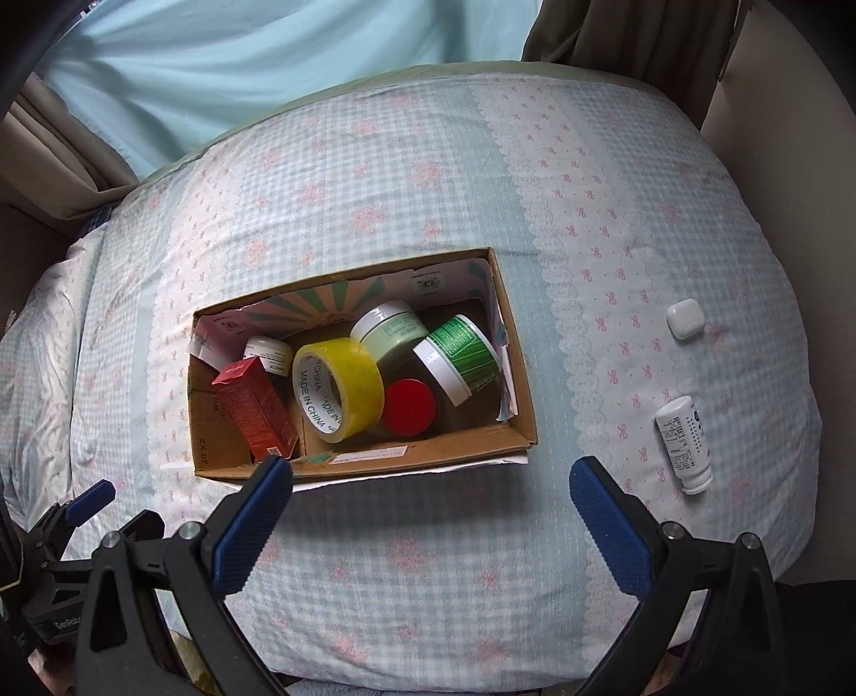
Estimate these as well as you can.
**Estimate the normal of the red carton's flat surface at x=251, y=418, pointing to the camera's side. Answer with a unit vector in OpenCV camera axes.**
x=0.07, y=0.39, z=-0.92

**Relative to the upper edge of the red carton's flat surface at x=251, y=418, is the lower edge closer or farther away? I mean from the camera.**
Farther away.

